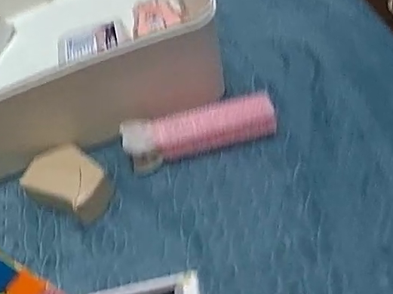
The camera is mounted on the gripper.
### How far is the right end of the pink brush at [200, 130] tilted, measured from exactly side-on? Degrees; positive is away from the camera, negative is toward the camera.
4

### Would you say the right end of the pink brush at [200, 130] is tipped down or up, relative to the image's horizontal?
Up

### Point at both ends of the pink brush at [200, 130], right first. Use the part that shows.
[274, 109] and [125, 152]

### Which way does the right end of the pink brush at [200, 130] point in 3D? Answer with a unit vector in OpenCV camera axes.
x=0.96, y=-0.29, z=0.04

